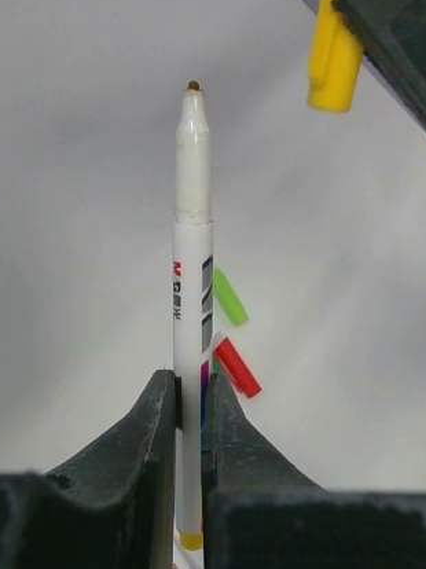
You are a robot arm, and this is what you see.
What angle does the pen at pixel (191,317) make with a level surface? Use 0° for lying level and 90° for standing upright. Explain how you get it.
Ends: lower (187,550); upper (196,83)
Axis, upper to lower (right, down, forward): (-0.03, 0.98, 0.20)
Up: (0.38, -0.40, -0.83)
Result: 35°

